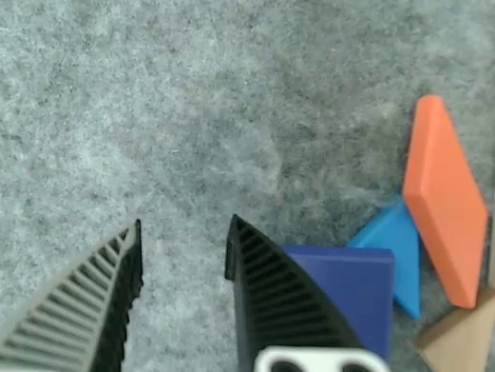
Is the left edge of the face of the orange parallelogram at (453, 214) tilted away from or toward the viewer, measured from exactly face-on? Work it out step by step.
Normal (right, down, forward): [0.59, 0.05, -0.81]
Result: toward the viewer
